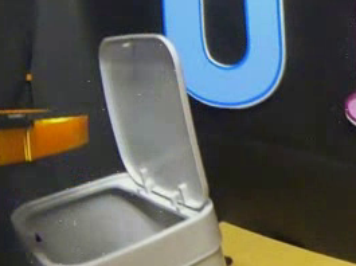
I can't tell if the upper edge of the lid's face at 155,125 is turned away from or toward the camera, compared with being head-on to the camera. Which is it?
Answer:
toward
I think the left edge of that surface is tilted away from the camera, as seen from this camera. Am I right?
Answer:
yes
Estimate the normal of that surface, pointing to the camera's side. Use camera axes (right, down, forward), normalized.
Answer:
x=-0.82, y=0.33, z=-0.47
